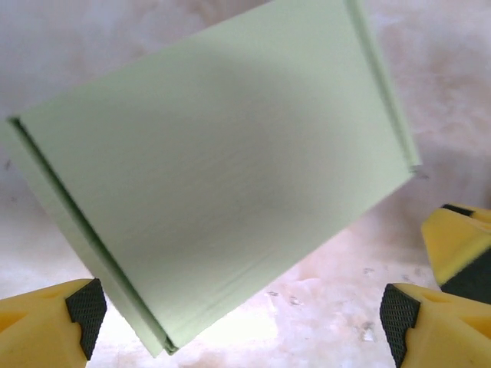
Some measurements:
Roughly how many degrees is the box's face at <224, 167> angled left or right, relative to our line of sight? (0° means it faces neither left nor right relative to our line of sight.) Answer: 17 degrees right
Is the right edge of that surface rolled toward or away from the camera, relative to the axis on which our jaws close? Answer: Away
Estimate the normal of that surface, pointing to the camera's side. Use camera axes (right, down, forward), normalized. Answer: (0.36, 0.03, -0.93)
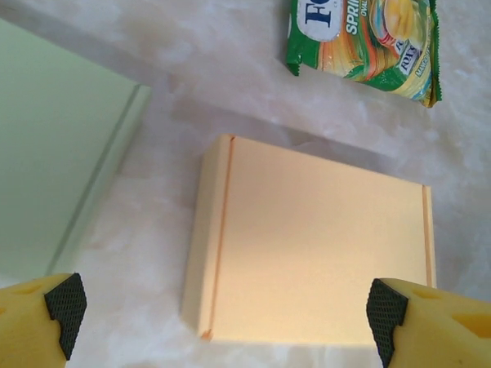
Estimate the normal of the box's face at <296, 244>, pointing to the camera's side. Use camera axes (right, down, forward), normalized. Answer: (0.40, -0.19, -0.90)
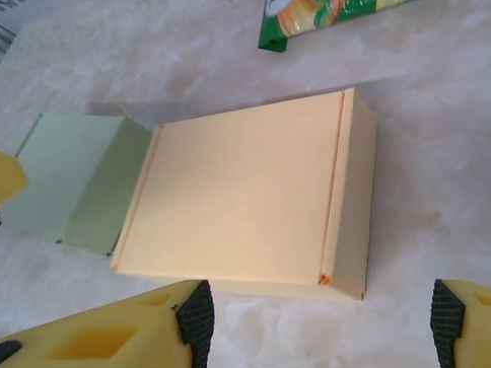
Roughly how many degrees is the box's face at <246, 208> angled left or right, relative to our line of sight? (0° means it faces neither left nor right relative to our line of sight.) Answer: 39 degrees left
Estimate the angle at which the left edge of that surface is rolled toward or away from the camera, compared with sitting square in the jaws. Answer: 27 degrees away
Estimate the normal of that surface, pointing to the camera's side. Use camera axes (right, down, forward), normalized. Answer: (-0.60, -0.37, -0.71)
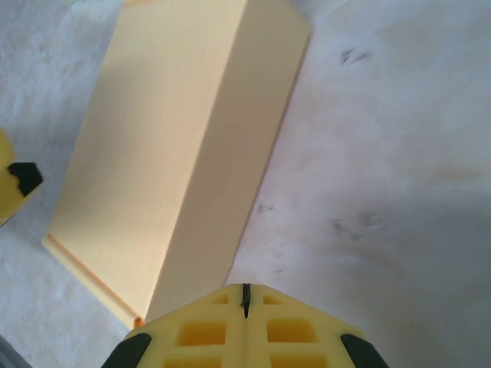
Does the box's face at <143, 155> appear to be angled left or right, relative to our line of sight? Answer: Left
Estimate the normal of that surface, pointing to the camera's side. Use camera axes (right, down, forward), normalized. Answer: (-0.57, -0.19, -0.80)
